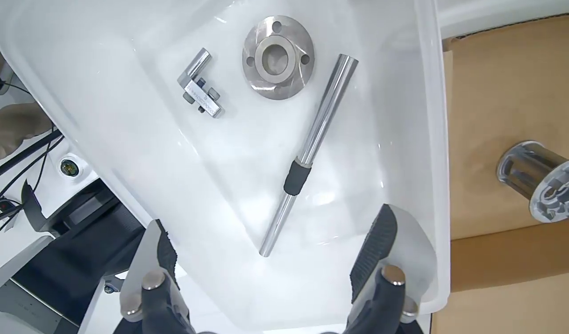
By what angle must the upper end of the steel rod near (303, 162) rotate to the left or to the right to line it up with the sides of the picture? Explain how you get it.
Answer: Ends: upper (350, 56); lower (262, 256)
Result: Turn it left by 24°.
